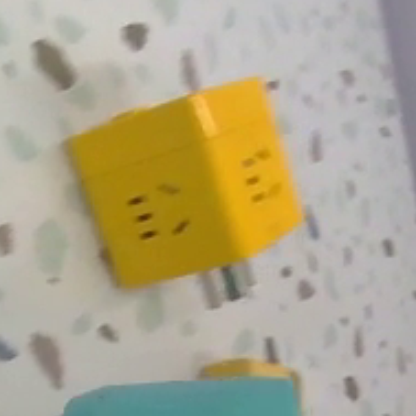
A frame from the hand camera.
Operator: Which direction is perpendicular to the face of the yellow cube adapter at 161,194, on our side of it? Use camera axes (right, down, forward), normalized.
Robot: [-0.45, 0.23, -0.86]
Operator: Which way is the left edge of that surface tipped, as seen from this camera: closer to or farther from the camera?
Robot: farther
